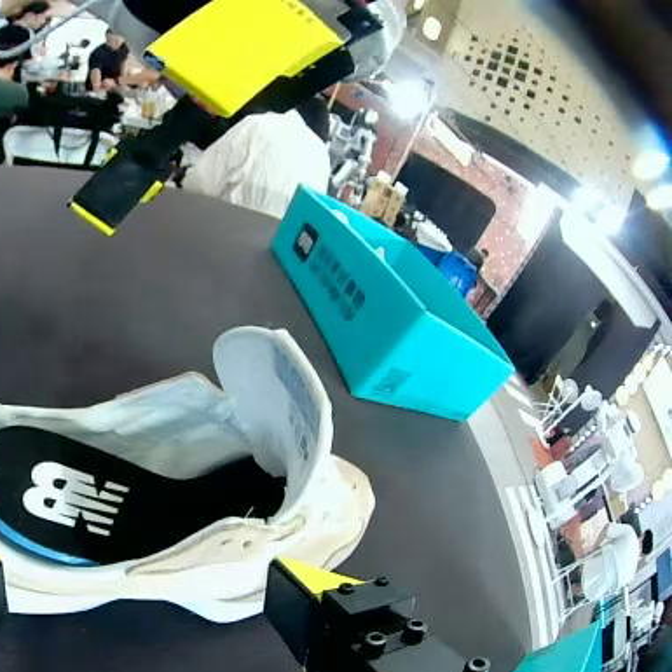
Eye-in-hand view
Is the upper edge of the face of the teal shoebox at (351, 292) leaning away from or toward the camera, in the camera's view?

away

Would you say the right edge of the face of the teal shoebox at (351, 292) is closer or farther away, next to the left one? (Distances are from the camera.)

closer

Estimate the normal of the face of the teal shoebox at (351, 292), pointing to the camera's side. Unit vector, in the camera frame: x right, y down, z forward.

[-0.73, -0.22, -0.64]

